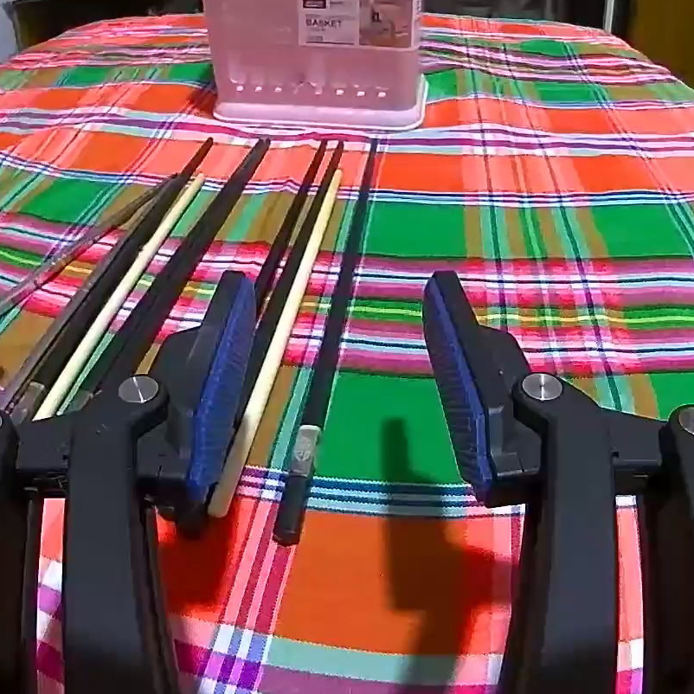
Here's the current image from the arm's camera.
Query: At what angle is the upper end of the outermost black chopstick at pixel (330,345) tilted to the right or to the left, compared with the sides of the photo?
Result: To the right by 13°
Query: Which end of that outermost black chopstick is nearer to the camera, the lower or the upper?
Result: The lower end
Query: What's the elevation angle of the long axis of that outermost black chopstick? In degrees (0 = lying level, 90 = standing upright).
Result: 2°
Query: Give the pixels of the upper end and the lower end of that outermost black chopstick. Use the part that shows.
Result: (376,140) and (281,544)
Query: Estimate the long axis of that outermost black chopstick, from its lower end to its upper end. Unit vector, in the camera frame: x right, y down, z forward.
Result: (0.14, -0.73, 0.67)
